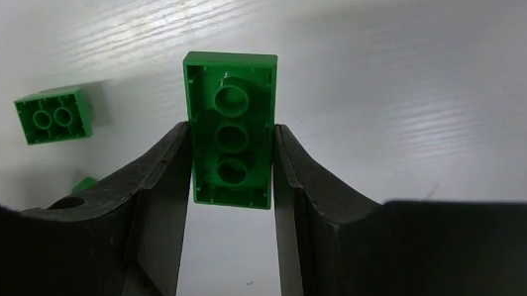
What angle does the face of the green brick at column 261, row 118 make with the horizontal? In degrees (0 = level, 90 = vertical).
12 degrees

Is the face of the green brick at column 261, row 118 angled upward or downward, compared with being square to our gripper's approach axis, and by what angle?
up by 24 degrees

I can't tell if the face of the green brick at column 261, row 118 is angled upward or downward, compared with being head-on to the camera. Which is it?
down

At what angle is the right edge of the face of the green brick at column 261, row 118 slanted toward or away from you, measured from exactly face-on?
toward by 5 degrees

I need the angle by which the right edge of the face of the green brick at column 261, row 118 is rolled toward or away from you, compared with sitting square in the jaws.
toward by 5 degrees

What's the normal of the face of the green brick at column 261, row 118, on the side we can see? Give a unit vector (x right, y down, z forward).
[-0.07, 0.57, -0.82]

